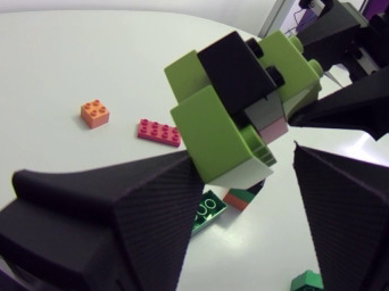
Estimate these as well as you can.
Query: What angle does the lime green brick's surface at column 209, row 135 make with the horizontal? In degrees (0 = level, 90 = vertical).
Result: 65°.
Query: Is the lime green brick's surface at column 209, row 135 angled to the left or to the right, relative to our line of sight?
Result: Left.
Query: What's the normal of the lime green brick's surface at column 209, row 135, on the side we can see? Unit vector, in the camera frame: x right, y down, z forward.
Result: x=-0.46, y=0.02, z=-0.89
